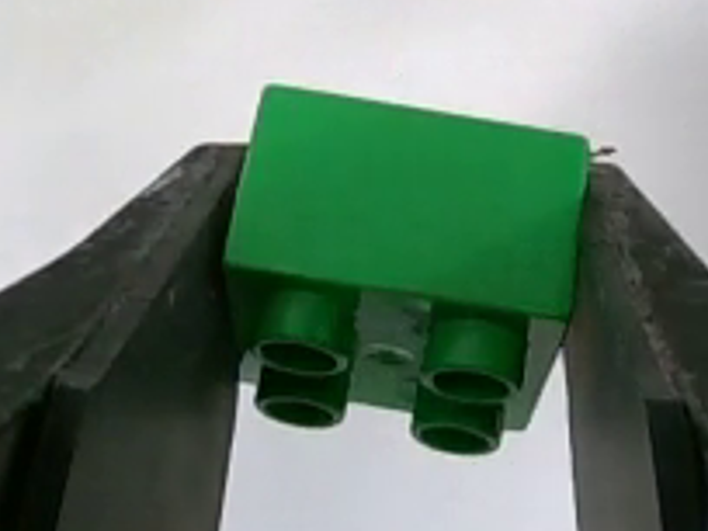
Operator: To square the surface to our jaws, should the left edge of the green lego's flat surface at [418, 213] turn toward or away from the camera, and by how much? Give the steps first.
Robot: Normal (right, down, forward): x=0.05, y=-0.37, z=-0.93
Line between the fingertips: x=1.00, y=0.01, z=-0.08
Result: turn it 7 deg away from the camera
